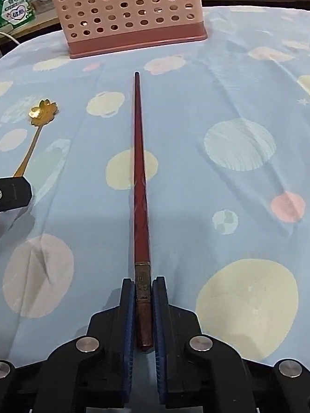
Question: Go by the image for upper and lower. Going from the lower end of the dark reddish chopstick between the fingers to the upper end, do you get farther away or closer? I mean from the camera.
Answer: farther away

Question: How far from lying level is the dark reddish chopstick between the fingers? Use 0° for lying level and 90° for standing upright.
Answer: 2°

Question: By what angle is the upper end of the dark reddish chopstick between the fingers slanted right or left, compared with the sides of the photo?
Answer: left by 2°

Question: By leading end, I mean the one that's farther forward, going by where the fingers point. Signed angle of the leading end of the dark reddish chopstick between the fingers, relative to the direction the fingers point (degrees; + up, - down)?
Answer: 36

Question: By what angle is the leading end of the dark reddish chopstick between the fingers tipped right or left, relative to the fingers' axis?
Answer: left by 2°

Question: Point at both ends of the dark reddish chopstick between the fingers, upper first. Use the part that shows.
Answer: (136, 72) and (145, 351)

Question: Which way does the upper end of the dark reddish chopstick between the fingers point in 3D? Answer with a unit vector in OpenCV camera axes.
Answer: x=-0.06, y=-0.75, z=0.65

